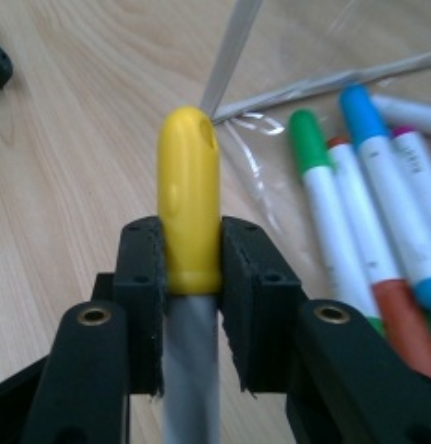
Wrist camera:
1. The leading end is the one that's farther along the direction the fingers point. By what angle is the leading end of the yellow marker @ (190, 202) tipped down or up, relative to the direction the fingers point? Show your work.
Ends: upper (186, 107); lower (194, 294)
Axis, lower to upper (right, down, forward): x=-0.05, y=-0.99, z=0.15
Fingers: x=-0.14, y=-0.31, z=0.94
Result: Up by 63 degrees.
